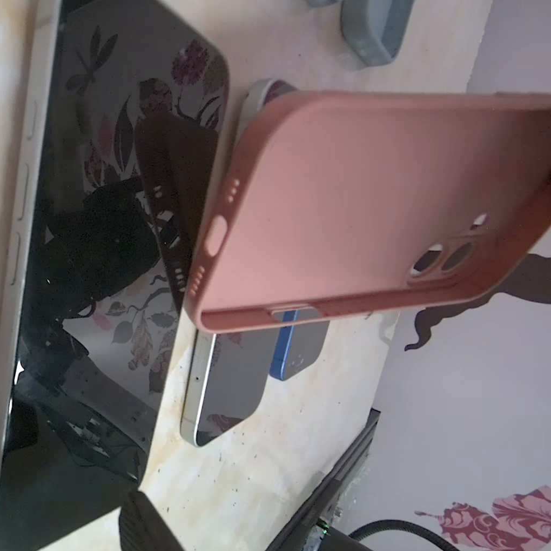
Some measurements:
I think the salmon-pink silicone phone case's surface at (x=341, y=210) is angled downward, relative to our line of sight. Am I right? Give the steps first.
Normal (right, down, forward): x=0.62, y=0.59, z=-0.53
Result: Yes
